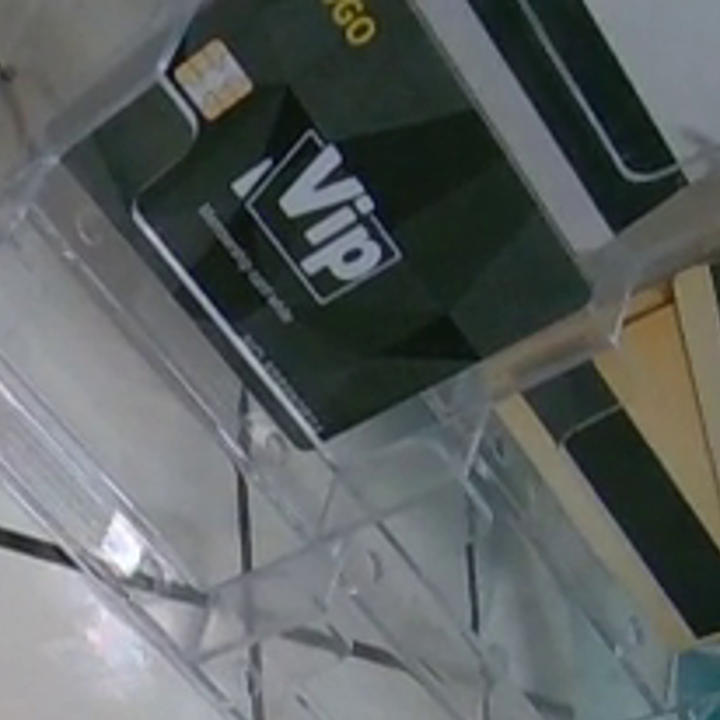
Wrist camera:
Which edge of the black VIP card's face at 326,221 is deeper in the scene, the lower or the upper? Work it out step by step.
Normal (right, down, forward): x=0.08, y=0.55, z=-0.83
Result: lower
